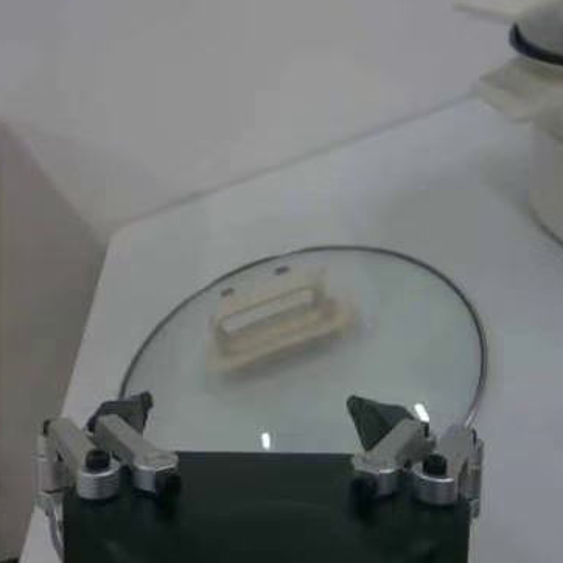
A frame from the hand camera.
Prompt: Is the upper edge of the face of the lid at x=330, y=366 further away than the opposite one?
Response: Yes.

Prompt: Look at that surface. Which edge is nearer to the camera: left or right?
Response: The right edge.

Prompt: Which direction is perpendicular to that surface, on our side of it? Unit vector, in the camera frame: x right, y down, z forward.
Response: x=-0.28, y=-0.76, z=-0.59

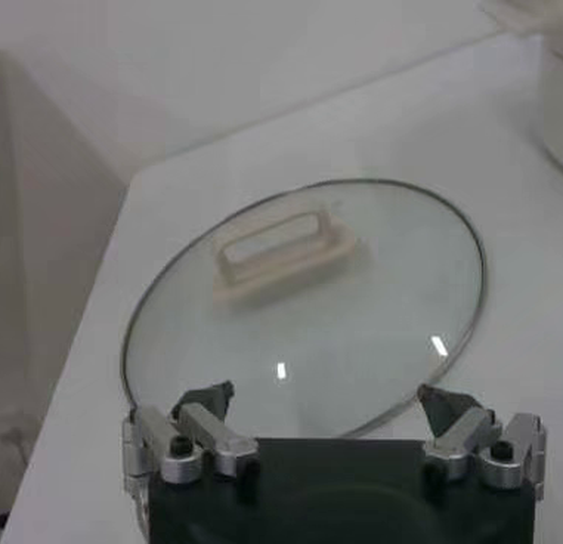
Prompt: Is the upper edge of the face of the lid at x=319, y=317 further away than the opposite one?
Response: Yes.

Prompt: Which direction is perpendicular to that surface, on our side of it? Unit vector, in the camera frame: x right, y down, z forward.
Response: x=-0.34, y=-0.71, z=-0.62

